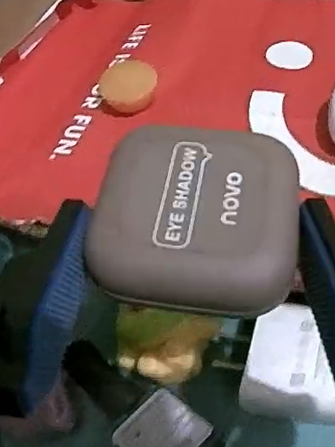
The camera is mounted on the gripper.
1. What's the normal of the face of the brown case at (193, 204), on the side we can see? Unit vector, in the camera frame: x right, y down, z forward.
x=-0.07, y=-0.50, z=-0.86
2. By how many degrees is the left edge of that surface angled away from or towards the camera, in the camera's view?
2 degrees away from the camera.
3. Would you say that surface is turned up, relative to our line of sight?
Yes.
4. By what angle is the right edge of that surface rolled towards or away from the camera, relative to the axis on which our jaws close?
2 degrees towards the camera.
